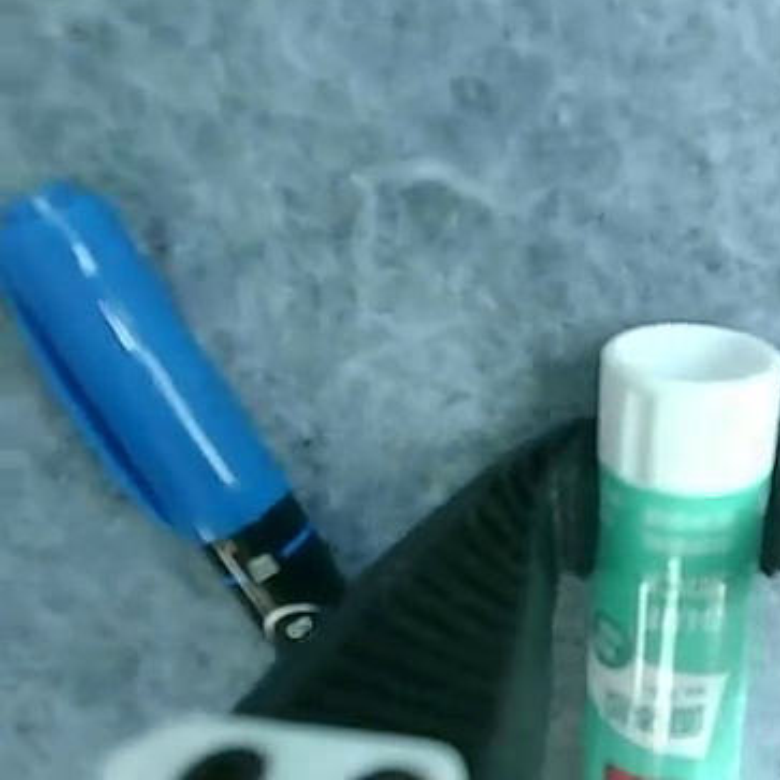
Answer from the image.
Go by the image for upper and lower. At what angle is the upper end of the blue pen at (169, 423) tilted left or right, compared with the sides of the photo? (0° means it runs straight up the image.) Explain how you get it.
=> Ends: upper (12, 201); lower (317, 628)
Result: left by 35 deg
